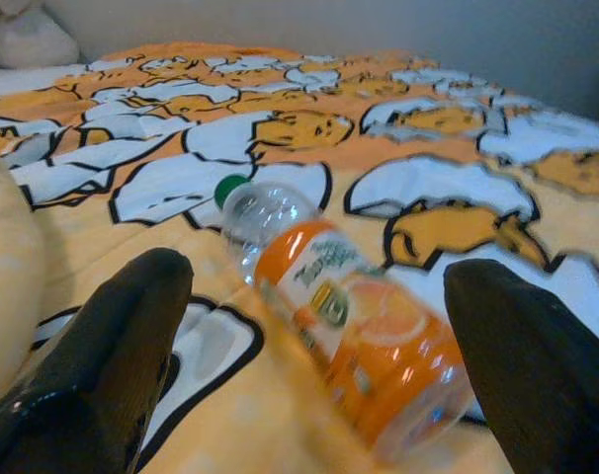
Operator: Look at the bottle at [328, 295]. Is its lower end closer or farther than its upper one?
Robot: closer
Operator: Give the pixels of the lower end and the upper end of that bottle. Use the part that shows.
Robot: [449, 426] and [222, 181]
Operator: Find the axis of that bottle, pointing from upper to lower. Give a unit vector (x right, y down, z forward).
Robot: (0.48, 0.47, -0.74)
